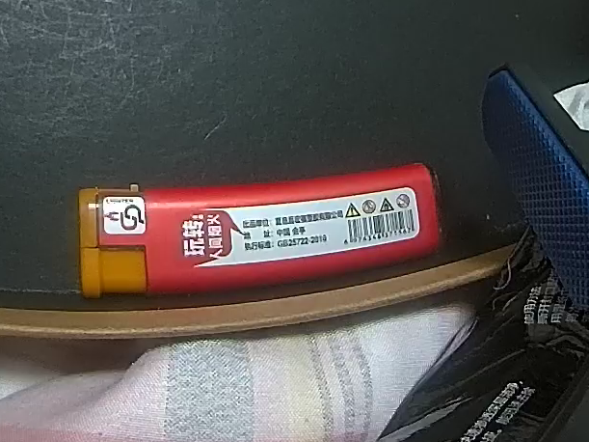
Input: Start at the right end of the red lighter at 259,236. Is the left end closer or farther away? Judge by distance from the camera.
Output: closer
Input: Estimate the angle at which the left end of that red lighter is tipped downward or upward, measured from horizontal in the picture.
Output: 5 degrees down
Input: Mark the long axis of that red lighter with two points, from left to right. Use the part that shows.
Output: 78,240 and 438,211
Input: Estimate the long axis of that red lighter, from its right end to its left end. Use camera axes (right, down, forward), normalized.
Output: [-0.94, 0.09, -0.33]
